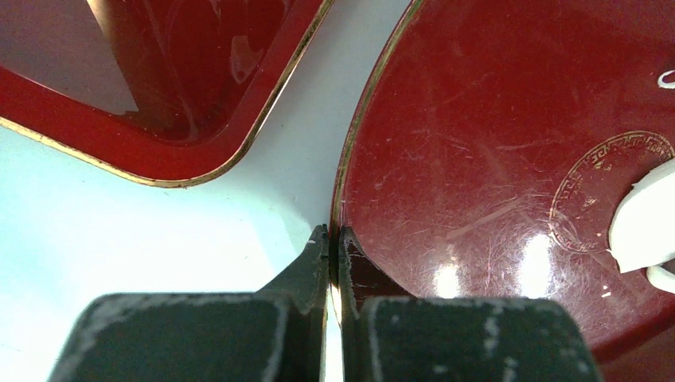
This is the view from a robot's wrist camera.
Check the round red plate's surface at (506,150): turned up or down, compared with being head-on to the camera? down
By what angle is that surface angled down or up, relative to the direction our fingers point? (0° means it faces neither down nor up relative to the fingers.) 27° up
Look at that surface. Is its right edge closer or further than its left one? further
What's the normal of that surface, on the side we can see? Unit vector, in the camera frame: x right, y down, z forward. (0.25, 0.37, -0.90)
